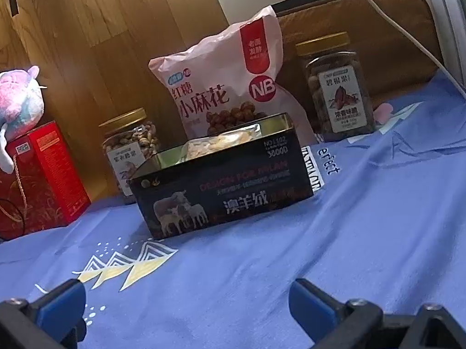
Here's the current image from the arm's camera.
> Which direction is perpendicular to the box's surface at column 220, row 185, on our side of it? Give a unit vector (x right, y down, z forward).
(-0.06, 0.31, -0.95)
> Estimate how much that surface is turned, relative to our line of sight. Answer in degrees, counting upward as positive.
-20
